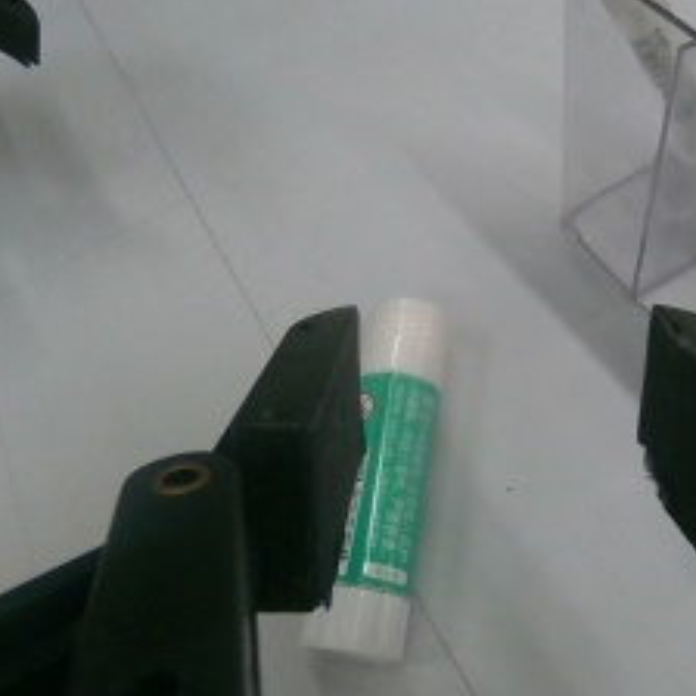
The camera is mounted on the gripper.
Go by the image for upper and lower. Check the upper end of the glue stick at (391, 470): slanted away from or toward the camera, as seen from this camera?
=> Away
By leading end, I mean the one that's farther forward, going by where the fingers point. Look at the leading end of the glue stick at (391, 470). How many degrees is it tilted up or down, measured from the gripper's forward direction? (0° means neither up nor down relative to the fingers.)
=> 42° up
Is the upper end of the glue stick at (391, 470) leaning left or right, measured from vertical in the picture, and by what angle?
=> 7° right
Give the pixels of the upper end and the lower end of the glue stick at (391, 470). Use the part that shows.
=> (413, 299) and (368, 659)
